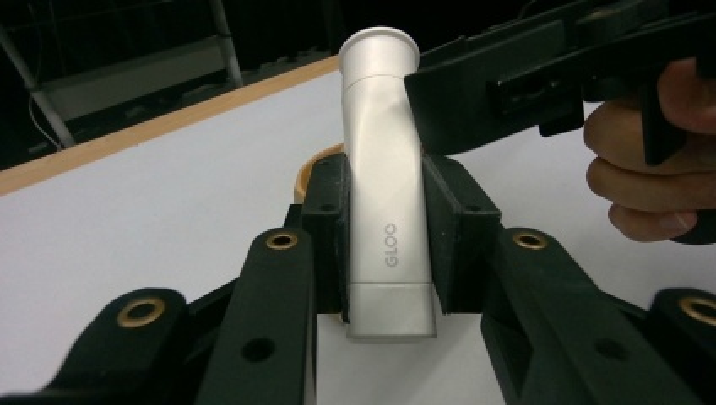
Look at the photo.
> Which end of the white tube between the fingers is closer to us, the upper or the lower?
The lower end
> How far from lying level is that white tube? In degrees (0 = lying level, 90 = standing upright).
37°
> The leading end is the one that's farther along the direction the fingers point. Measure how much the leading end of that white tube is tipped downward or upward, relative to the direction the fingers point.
60° upward
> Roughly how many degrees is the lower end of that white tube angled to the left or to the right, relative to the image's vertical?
3° to the right
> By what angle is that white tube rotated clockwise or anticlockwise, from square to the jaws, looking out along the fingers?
2° anticlockwise
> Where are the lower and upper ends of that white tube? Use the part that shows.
x=393, y=338 and x=376, y=27
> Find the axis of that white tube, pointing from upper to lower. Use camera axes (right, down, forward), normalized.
[0.04, 0.97, -0.22]
